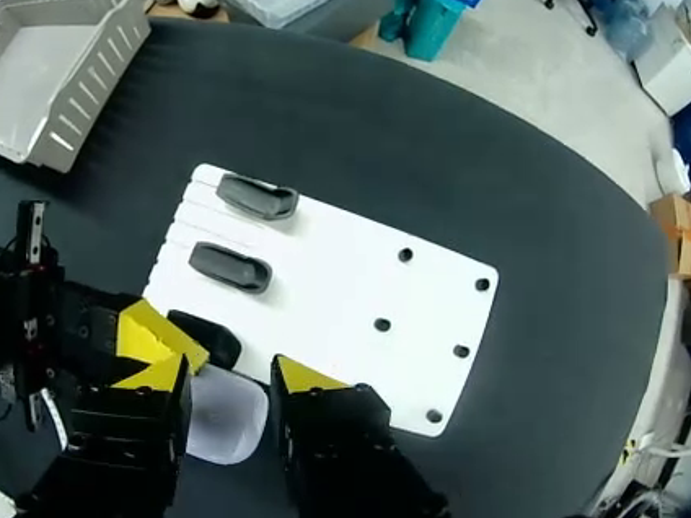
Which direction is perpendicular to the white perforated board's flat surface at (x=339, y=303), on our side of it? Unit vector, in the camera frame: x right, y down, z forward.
x=0.13, y=-0.12, z=-0.98
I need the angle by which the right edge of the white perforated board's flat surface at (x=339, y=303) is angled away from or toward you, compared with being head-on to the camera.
Away from me by 7°.
